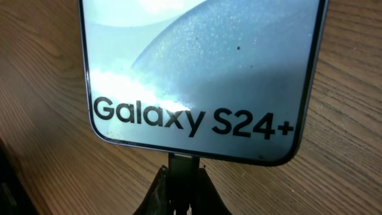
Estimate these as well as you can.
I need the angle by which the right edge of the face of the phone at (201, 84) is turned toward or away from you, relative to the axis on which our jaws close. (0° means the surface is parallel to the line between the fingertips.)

toward by 10 deg

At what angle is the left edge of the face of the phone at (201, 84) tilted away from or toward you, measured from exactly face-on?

away by 7 deg

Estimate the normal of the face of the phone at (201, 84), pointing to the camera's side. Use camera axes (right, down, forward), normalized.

(-0.17, 0.25, -0.95)

